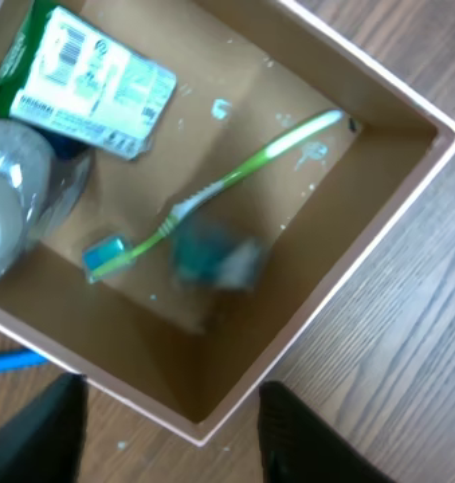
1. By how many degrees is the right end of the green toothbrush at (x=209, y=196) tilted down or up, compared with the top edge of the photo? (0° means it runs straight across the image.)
Up by 36 degrees
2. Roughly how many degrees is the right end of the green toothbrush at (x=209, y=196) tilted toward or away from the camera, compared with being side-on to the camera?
Toward by 7 degrees
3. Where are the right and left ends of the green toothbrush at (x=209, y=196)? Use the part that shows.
(x=336, y=103) and (x=92, y=281)
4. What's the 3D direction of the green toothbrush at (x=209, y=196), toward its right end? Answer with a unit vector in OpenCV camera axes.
x=0.81, y=-0.57, z=-0.13
